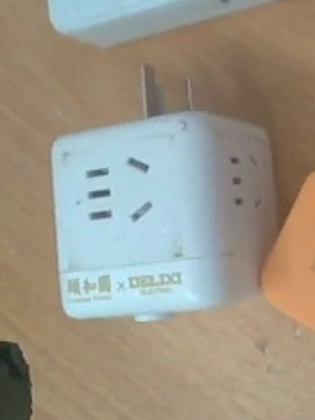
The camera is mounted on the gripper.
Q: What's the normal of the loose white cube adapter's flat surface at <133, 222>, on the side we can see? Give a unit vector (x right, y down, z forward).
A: (-0.51, -0.02, -0.86)
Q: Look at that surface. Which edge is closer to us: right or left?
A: right
